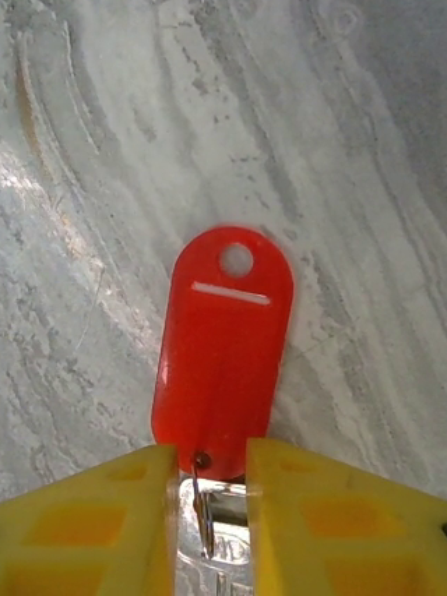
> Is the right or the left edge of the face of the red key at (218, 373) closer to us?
right
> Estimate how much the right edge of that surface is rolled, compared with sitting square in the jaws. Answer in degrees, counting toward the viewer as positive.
13
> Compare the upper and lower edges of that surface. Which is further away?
lower
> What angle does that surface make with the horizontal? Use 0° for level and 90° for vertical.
1 deg
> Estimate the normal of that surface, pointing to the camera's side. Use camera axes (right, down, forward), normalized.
[-0.19, 0.23, -0.95]
